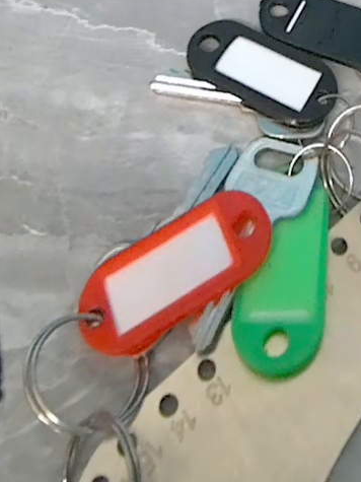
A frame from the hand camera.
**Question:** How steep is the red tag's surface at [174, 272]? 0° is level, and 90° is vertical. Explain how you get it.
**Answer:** Normal (right, down, forward): (-0.28, -0.34, -0.90)
Up: (-0.14, -0.35, -0.93)
Result: 8°

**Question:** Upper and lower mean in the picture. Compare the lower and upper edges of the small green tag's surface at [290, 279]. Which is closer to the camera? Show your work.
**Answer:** Normal (right, down, forward): (-0.17, -0.47, -0.87)
Result: lower

